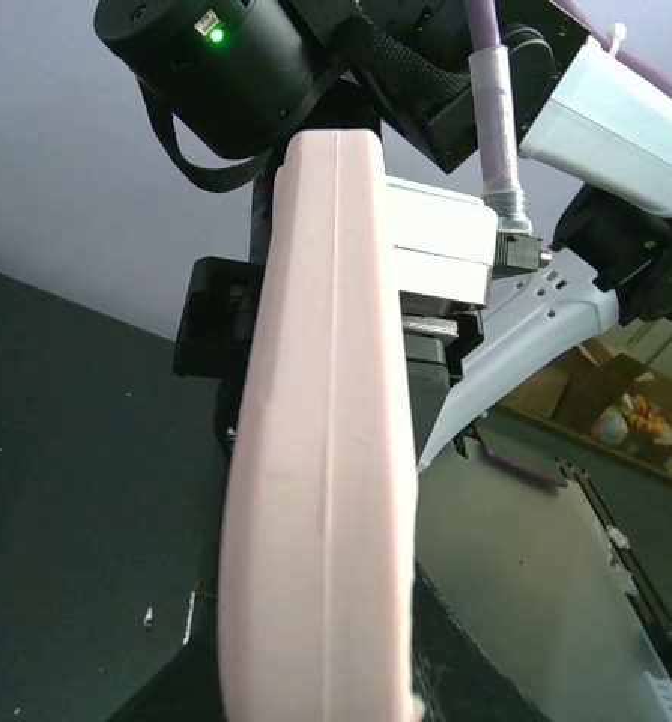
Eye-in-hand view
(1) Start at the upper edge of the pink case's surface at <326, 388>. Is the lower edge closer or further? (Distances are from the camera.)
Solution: Closer.
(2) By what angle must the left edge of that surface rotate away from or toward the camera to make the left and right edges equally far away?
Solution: Turn it 3 degrees toward the camera.
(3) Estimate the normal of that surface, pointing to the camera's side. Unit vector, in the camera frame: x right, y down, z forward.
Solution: [-0.03, -0.61, -0.79]
